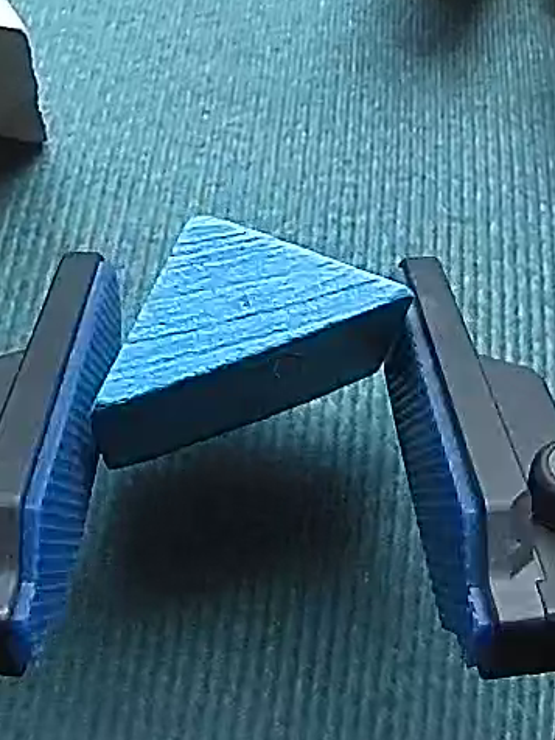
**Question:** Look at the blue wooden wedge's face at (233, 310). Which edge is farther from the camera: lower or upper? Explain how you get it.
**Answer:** Normal (right, down, forward): x=-0.08, y=-0.54, z=-0.84
Result: Upper

